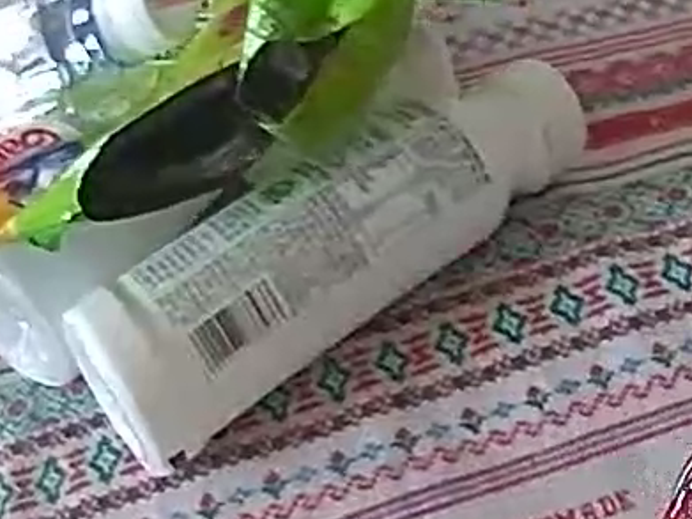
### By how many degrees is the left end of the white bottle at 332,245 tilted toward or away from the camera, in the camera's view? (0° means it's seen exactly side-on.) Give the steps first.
Ends: left 105,413; right 573,94
Axis, right to left (right, down, forward): (-0.78, 0.51, -0.36)
Result: Toward the camera by 22°.

